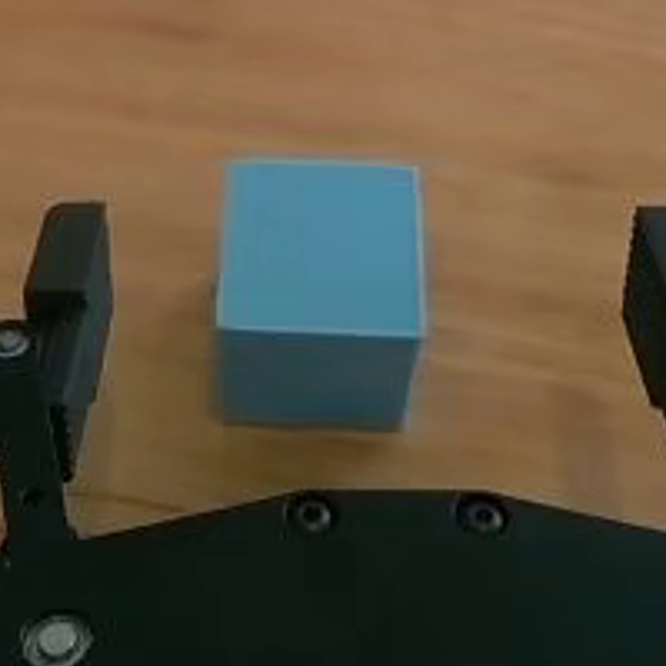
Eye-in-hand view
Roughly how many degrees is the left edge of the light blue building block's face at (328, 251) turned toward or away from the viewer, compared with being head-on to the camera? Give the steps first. Normal (right, down, forward): [0.05, -0.49, -0.87]
Result: Toward by 3 deg.
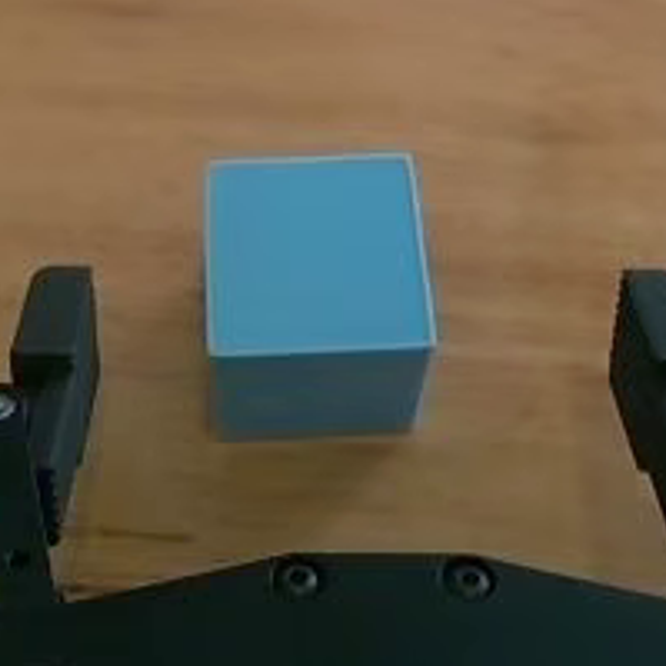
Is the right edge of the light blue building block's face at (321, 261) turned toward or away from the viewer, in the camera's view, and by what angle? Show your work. Normal (right, down, forward): [0.03, -0.42, -0.91]
Result: Away by 1 deg.
